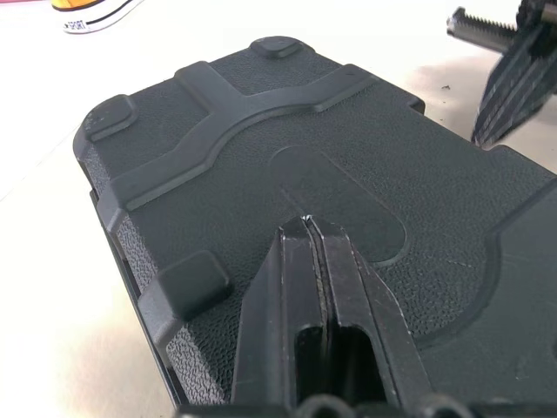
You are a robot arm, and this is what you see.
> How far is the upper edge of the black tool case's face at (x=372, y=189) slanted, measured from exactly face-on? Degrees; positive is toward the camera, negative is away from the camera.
-42
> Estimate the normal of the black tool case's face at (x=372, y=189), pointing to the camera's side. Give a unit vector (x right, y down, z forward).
[-0.07, -0.62, -0.78]
